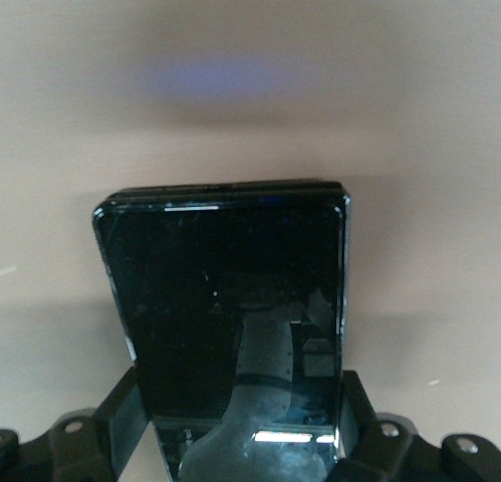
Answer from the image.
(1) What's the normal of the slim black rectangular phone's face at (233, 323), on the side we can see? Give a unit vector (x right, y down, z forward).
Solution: [-0.11, 0.41, -0.90]
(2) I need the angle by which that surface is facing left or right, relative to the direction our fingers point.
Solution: Left by 4°.
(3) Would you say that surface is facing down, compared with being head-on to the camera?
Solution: Yes.
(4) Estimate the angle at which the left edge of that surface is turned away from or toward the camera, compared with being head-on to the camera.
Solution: Away by 10°.
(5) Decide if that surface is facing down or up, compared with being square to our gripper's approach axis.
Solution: Down.
